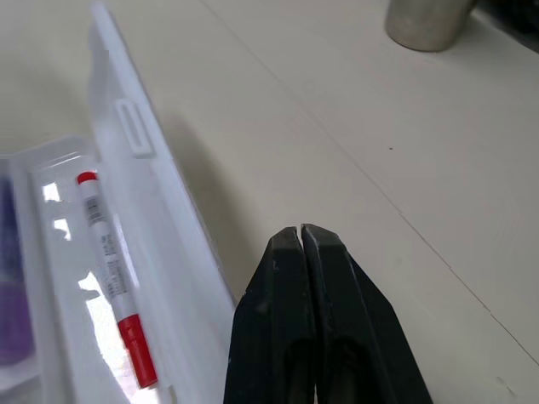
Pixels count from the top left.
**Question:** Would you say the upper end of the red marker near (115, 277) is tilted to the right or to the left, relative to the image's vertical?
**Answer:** left

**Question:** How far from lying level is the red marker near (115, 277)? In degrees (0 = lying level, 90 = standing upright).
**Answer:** 0 deg

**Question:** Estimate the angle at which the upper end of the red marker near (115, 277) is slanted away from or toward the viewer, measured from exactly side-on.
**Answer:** 26 deg away

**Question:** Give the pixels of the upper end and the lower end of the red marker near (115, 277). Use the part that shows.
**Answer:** (84, 172) and (149, 386)

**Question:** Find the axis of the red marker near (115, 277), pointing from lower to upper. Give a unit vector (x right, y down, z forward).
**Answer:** (-0.46, -0.79, 0.42)

